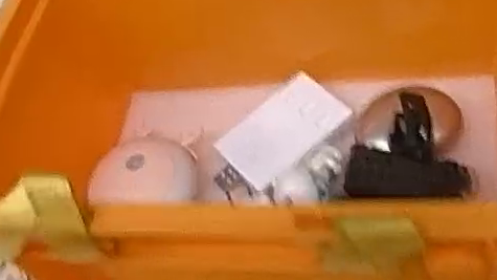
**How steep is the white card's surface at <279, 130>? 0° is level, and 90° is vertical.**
2 degrees

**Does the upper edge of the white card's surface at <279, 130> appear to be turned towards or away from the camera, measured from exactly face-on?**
away

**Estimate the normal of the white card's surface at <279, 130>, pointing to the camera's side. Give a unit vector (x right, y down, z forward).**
[-0.23, -0.54, -0.81]

